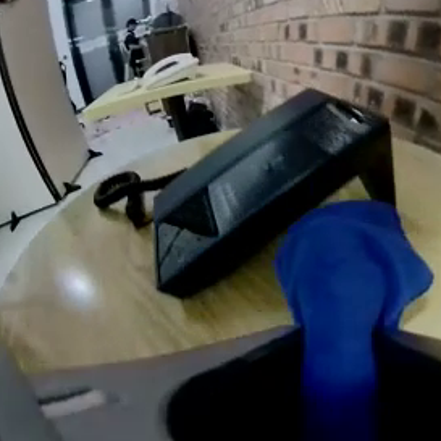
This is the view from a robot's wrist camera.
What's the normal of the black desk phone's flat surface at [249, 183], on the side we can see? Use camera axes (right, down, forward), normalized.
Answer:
x=-0.60, y=-0.54, z=-0.59
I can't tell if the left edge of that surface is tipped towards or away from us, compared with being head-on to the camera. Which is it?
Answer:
Away
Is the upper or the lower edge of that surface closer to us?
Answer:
Lower
